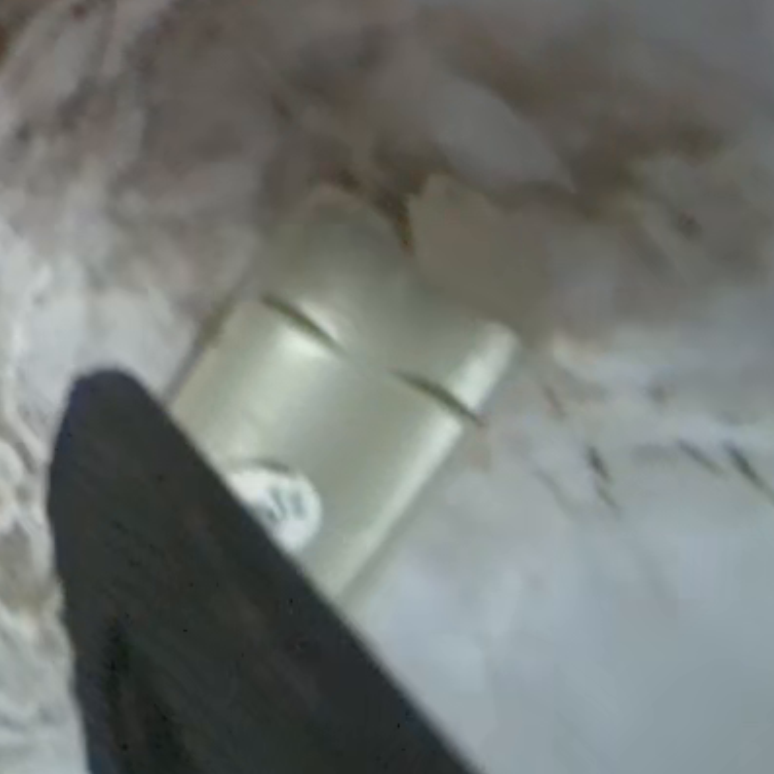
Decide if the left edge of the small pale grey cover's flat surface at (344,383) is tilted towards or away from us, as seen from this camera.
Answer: Towards
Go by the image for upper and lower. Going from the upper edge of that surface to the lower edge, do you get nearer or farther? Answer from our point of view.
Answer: Farther
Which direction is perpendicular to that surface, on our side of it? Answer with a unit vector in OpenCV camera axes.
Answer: (0.20, 0.58, -0.79)
